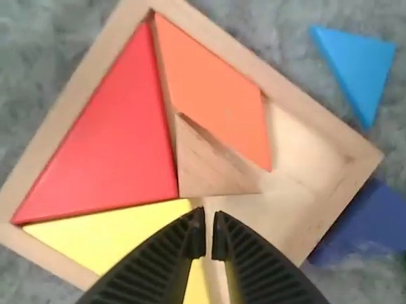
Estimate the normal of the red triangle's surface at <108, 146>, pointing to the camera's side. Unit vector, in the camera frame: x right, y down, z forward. x=-0.04, y=0.05, z=-1.00
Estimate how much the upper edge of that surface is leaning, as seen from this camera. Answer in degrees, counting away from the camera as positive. -2
